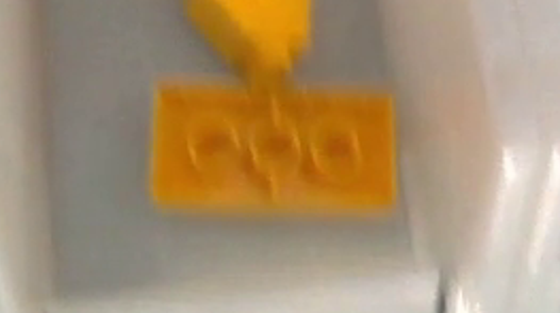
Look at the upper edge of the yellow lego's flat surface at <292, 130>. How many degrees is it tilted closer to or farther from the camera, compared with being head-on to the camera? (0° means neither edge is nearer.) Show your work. Normal (right, down, forward): (0.06, -0.09, -0.99)
Result: 7° farther
